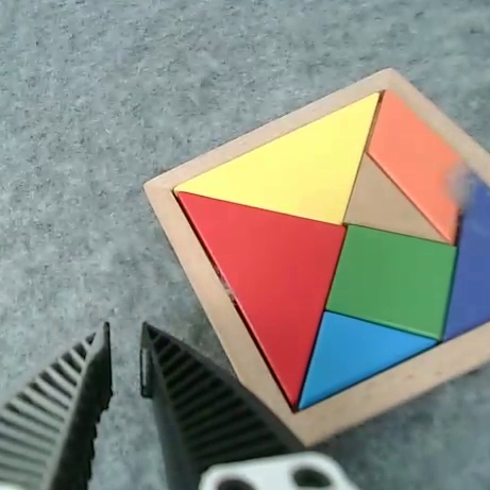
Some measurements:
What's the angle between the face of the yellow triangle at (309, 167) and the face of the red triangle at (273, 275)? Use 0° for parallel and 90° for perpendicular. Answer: 2°
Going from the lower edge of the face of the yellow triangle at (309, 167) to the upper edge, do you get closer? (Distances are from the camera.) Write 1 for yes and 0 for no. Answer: 0
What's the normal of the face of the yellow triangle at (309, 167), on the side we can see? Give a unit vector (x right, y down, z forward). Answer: [-0.04, -0.45, -0.89]
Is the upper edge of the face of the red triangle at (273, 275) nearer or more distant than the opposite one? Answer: more distant
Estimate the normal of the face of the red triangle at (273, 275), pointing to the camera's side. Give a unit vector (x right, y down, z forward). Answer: [-0.03, -0.42, -0.91]
